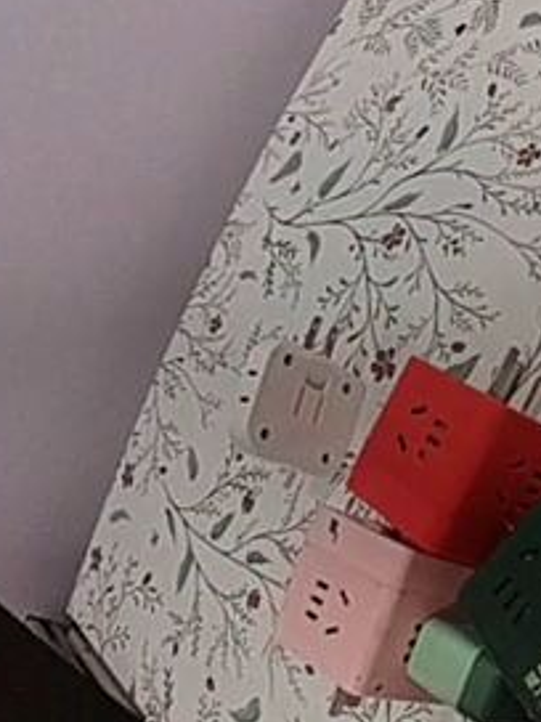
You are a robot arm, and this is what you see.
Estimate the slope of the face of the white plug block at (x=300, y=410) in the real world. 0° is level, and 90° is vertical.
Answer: 88 deg
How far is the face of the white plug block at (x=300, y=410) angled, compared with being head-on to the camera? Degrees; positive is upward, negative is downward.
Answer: -6
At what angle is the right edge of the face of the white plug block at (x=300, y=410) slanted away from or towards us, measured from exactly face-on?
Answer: 38 deg away from us
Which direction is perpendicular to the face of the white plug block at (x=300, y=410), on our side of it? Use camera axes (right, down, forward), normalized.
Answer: x=0.59, y=0.05, z=-0.81
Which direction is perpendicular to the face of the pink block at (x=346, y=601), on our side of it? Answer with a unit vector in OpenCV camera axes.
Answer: x=-0.75, y=-0.34, z=-0.57
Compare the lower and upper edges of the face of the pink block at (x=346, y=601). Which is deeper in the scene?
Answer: The upper edge
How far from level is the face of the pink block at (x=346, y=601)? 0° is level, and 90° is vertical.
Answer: 3 deg
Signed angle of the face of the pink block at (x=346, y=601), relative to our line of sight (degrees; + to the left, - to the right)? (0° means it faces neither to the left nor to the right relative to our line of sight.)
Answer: 46
